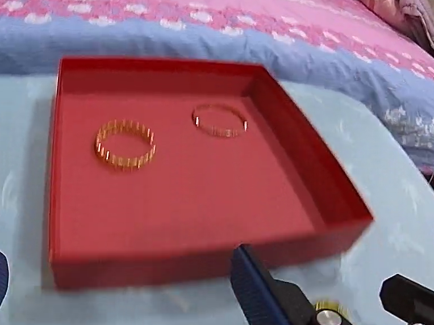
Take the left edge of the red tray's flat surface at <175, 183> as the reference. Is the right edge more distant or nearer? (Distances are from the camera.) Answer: More distant
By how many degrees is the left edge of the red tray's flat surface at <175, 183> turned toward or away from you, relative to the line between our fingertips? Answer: 3° toward
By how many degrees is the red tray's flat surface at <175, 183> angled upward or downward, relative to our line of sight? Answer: 43° up
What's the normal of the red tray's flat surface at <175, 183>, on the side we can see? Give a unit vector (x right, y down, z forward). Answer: x=0.26, y=-0.71, z=-0.65
